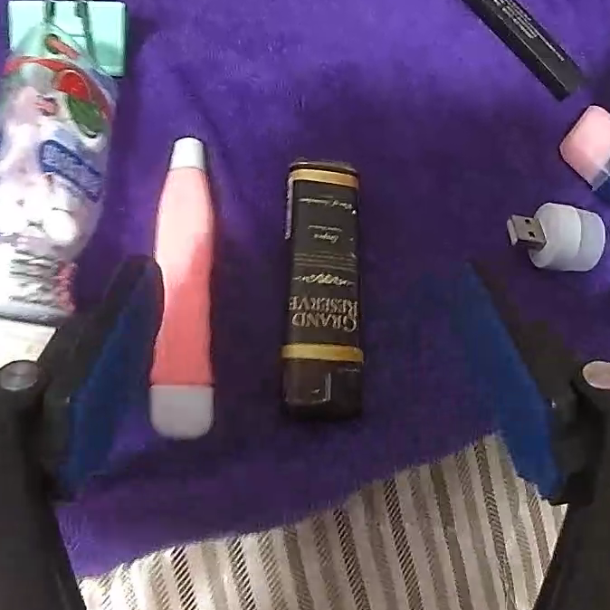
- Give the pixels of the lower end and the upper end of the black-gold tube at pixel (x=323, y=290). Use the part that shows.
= (x=321, y=418) and (x=325, y=161)
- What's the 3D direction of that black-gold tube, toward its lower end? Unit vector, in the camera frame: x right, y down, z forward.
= [-0.03, 0.96, -0.26]
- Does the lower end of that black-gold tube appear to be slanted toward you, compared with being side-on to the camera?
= yep
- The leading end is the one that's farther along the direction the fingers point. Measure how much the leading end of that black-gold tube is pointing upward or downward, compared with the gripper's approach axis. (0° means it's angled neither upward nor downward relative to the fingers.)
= up by 40°
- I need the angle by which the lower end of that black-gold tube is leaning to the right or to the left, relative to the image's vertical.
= left by 1°
